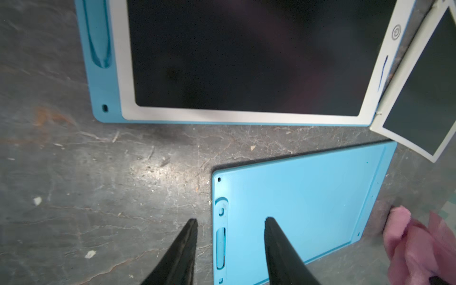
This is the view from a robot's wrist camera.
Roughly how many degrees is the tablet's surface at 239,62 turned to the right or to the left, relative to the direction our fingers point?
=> Right by 19°.
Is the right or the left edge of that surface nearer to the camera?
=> Left.
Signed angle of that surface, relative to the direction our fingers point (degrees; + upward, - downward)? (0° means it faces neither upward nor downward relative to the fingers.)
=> 6
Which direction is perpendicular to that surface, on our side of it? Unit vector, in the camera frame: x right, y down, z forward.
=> (0.32, 0.35, -0.88)
